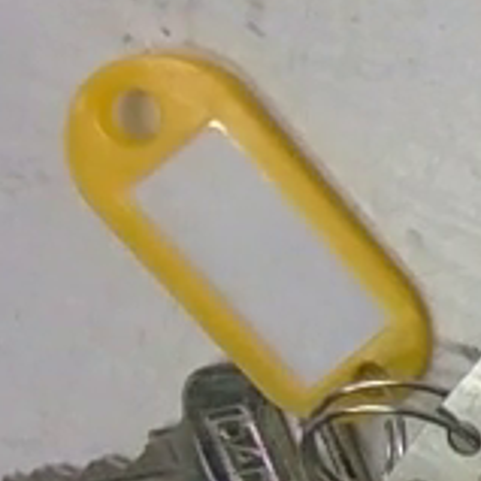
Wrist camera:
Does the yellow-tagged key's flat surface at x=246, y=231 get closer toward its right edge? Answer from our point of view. Yes.
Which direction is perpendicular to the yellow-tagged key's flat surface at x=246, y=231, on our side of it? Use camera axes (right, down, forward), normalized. x=-0.51, y=0.16, z=-0.85
